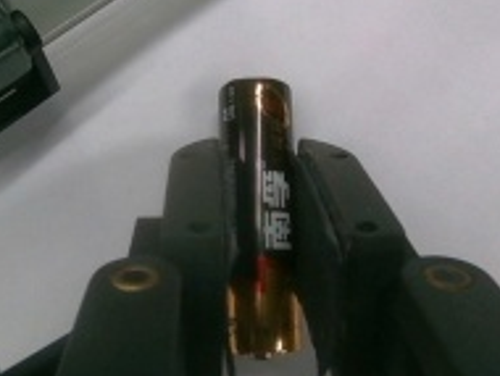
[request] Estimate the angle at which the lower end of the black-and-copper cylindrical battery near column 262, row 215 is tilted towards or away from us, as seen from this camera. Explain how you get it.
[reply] Ends: lower column 267, row 358; upper column 257, row 79
Axis, upper to lower (right, down, forward): [0.03, 0.99, -0.14]
Result: 6 degrees towards.
